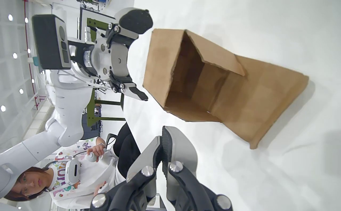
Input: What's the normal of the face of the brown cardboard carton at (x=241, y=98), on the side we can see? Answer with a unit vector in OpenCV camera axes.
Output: (-0.85, -0.04, -0.52)
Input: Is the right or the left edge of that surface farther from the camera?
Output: the left edge
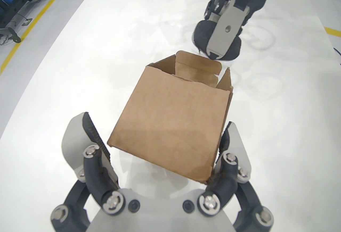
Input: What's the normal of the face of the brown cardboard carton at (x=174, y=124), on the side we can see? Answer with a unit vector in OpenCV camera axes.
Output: (0.01, -0.38, -0.93)
